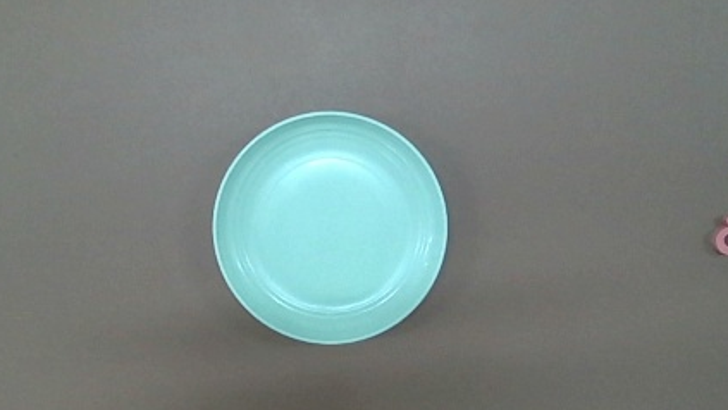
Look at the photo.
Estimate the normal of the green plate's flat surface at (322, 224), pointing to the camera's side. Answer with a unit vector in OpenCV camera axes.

[0.05, 0.06, -1.00]

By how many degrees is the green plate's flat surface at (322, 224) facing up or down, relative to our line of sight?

5 deg down.

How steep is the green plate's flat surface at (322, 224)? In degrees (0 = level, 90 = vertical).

1 deg.

